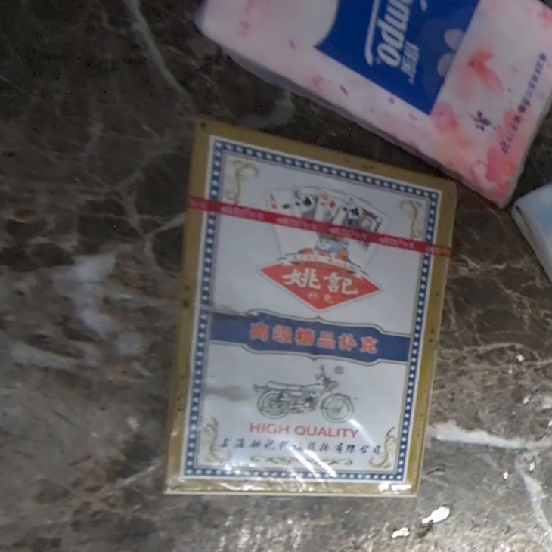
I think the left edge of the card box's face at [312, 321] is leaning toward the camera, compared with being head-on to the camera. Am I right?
No.
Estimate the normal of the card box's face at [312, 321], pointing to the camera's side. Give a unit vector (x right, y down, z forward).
[-0.24, 0.02, -0.97]
